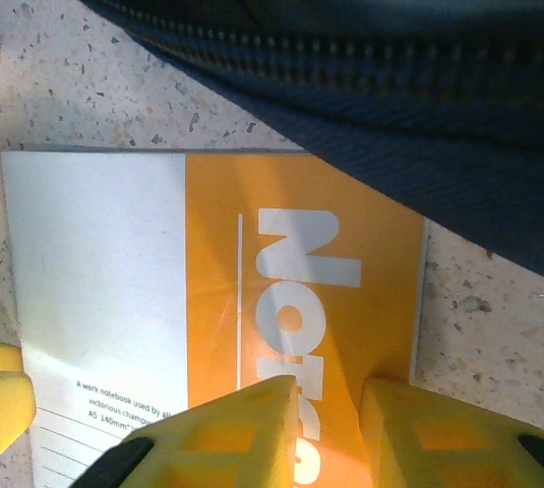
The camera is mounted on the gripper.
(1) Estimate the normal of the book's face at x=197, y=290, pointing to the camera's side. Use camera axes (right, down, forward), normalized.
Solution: [-0.52, 0.13, -0.84]
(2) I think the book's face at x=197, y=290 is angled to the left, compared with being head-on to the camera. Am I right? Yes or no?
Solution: yes
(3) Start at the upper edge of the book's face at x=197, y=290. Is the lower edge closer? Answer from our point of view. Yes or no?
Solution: no
